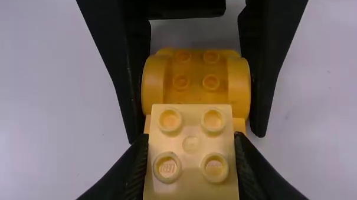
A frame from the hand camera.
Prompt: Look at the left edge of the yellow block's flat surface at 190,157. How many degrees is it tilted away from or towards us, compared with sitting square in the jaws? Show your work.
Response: Normal (right, down, forward): (-0.05, -0.39, -0.92)
Line between the fingertips: (1.00, 0.00, -0.06)
Result: towards by 1 deg

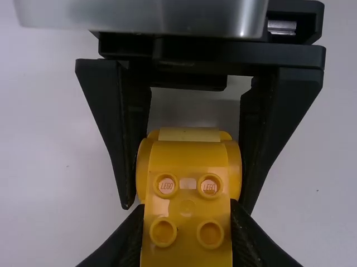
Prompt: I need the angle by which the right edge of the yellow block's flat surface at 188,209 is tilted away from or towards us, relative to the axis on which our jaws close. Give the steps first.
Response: Normal (right, down, forward): (-0.03, -0.39, -0.92)
Line between the fingertips: (1.00, -0.01, -0.03)
Result: 0 deg

